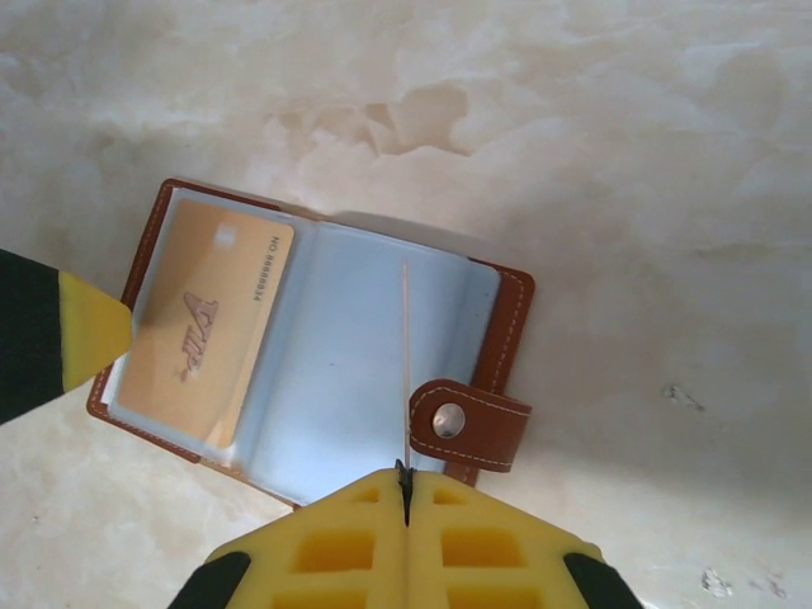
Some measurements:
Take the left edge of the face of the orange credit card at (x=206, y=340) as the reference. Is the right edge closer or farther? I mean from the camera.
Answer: closer
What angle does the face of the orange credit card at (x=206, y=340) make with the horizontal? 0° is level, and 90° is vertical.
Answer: 1 deg
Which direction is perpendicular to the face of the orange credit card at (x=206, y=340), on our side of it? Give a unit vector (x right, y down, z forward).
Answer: (-0.29, -0.11, -0.95)
